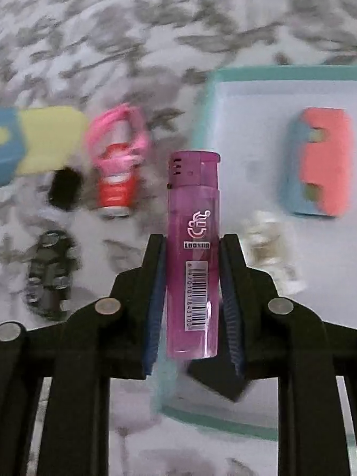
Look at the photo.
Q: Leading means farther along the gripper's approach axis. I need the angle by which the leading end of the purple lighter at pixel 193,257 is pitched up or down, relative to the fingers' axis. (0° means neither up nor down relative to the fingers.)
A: Up by 61 degrees.
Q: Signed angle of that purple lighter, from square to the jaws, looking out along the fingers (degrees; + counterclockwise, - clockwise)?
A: 0
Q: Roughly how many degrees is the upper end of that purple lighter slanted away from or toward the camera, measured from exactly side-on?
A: Toward by 3 degrees.
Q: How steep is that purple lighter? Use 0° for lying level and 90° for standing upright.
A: 9 degrees.
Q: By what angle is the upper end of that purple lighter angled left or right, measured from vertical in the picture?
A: 0 degrees.
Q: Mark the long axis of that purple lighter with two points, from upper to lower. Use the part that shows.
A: 193,150 and 192,362
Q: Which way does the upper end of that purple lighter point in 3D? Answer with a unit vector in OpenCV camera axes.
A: [0.01, -1.00, 0.00]
